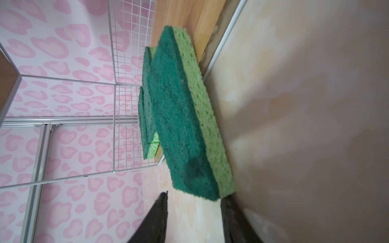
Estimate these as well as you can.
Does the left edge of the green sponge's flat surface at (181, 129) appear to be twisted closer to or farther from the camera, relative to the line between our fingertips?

Farther

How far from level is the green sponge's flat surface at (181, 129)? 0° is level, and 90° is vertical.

9°

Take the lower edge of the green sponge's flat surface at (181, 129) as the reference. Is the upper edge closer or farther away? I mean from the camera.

Closer

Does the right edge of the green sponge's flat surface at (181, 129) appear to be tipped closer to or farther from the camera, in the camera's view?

Closer

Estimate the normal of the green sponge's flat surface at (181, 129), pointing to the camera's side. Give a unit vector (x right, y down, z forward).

x=-0.82, y=0.15, z=-0.55

